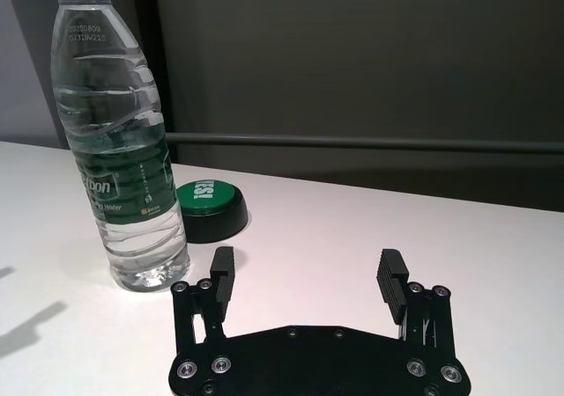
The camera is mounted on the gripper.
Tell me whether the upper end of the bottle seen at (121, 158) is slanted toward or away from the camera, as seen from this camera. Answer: toward the camera
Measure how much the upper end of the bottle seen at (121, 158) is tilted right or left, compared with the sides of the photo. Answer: 14° left
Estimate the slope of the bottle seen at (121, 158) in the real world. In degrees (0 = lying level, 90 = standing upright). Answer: 88°
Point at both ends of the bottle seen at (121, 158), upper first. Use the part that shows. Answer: (82, 0) and (153, 290)
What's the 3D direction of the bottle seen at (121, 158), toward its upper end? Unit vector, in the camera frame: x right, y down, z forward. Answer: (-0.01, -0.89, -0.45)
